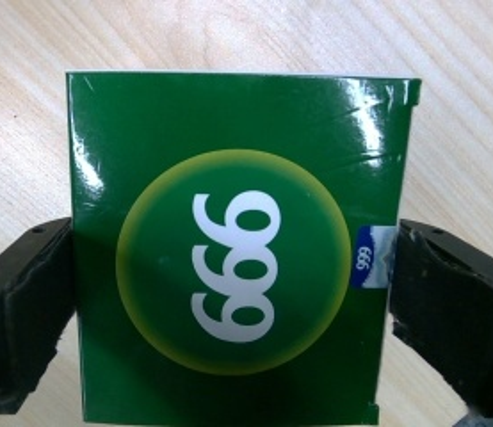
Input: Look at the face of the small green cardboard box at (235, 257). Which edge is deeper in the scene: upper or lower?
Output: Lower
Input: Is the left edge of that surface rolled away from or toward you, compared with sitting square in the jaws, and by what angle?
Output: 3° away
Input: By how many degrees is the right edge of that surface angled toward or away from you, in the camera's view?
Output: 4° away
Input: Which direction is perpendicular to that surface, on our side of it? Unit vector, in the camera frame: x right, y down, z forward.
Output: [0.09, 0.21, -0.97]
